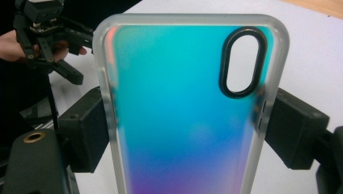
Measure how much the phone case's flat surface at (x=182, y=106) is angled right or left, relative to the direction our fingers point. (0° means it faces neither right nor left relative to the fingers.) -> 1 degree left.
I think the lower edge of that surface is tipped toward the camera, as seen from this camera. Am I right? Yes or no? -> No.
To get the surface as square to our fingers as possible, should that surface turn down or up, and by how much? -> Turn it 5 degrees up.
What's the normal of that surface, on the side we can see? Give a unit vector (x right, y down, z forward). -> x=-0.02, y=0.40, z=-0.92
